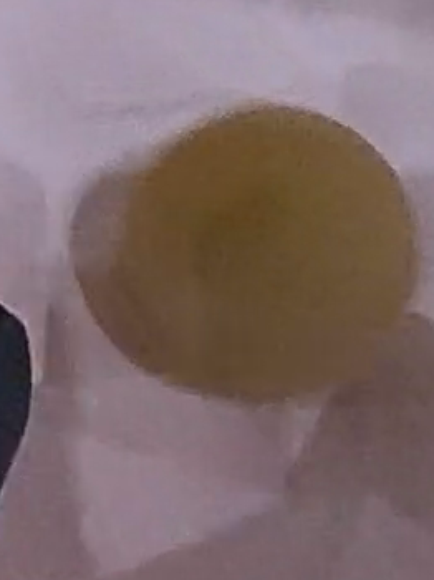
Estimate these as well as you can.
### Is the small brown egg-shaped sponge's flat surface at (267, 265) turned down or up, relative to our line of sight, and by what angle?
6° up

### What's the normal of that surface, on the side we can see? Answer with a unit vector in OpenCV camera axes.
(-0.01, -0.09, -1.00)

